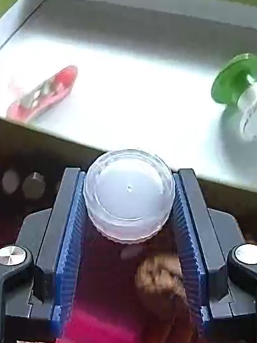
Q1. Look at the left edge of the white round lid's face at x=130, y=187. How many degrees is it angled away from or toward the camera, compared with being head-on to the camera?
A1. 7° away from the camera

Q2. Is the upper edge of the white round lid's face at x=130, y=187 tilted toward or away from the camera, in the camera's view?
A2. Away from the camera

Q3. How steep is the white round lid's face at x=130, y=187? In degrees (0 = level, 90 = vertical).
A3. 12°

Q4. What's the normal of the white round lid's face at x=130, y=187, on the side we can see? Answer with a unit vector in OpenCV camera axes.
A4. (-0.12, -0.34, -0.93)

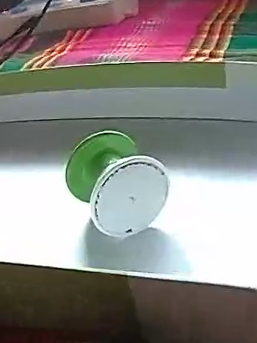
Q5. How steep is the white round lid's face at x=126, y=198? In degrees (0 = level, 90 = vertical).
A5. 89°

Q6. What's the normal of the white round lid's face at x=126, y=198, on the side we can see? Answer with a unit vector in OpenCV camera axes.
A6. (0.36, 0.45, -0.81)

